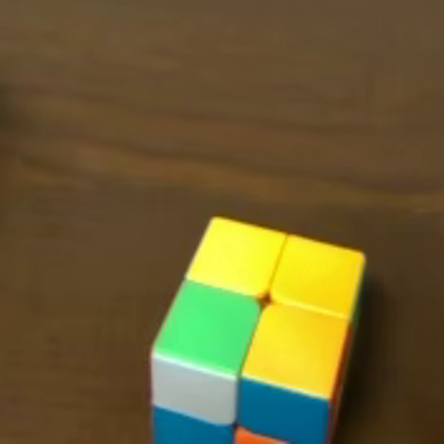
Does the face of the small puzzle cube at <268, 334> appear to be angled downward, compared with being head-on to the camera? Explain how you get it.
Normal (right, down, forward): (-0.01, -0.68, -0.73)
Result: No
